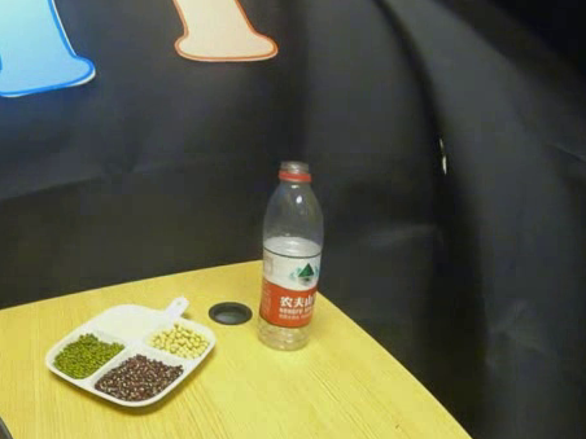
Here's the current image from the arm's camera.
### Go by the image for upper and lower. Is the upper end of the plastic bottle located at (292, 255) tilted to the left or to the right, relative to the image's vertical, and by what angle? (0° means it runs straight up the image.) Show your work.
Ends: upper (296, 161); lower (280, 349)
Result: 5 degrees to the right

